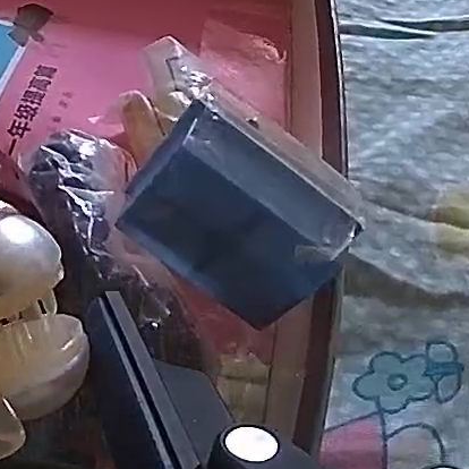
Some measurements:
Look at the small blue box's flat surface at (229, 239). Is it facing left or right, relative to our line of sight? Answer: left
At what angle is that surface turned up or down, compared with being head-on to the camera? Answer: 37° down
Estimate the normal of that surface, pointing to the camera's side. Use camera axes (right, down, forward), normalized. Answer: (-0.22, 0.58, -0.78)
